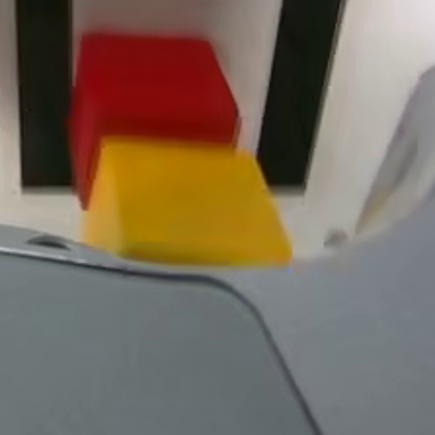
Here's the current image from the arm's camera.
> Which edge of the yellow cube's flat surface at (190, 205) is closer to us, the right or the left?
left
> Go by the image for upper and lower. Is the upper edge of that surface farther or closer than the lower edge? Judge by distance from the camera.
farther
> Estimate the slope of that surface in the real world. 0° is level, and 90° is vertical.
87°
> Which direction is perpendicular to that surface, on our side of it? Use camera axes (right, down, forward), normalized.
x=0.25, y=-0.66, z=-0.71
